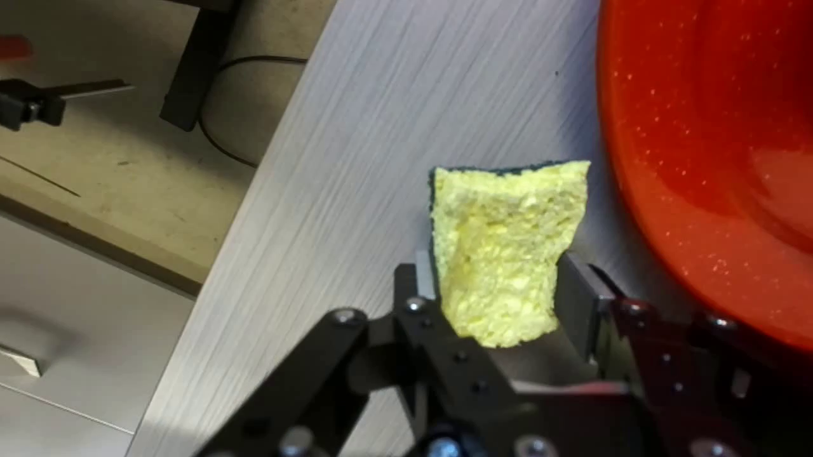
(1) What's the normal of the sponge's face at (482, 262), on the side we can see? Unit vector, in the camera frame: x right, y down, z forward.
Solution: (0.17, 0.32, -0.93)
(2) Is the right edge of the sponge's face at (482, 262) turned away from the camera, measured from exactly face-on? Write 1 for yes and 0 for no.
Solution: 1
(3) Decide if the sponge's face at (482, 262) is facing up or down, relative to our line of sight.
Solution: Down
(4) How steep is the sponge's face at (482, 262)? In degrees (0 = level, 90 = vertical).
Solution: 8 deg
